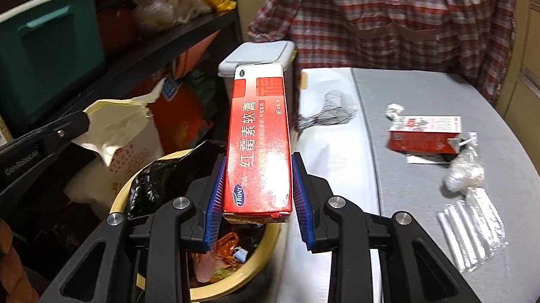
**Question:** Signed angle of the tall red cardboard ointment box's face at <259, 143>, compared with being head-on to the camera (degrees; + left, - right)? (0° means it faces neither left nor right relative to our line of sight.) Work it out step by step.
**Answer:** Normal (right, down, forward): x=-0.04, y=-0.49, z=-0.87
Result: 5

